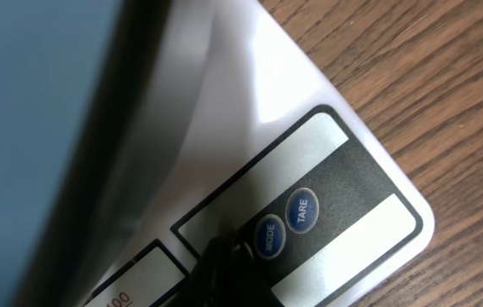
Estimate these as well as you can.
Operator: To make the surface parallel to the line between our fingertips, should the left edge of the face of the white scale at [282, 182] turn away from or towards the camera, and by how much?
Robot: Turn it 3° towards the camera
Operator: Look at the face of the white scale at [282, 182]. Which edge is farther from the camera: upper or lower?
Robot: The lower edge
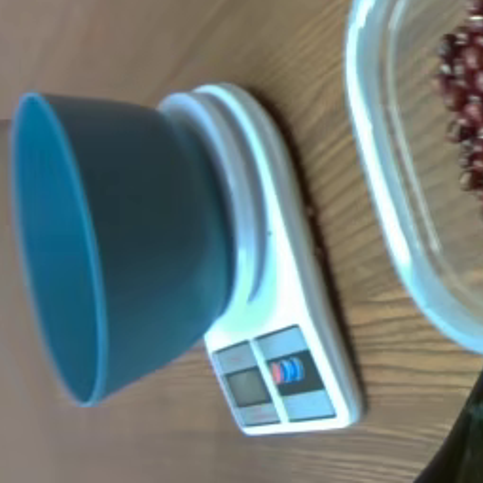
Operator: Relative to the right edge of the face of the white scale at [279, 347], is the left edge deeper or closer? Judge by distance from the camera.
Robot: Deeper
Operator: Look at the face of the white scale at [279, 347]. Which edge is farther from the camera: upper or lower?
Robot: The lower edge
